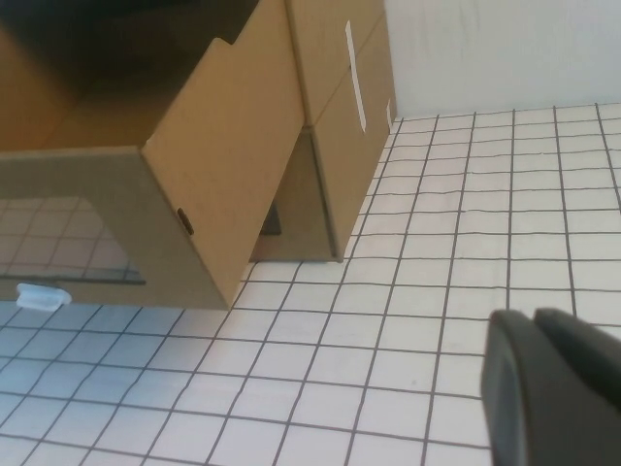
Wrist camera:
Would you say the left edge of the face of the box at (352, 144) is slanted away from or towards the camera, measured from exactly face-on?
Towards the camera

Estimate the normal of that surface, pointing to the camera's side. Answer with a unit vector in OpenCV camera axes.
[0.95, 0.03, -0.32]

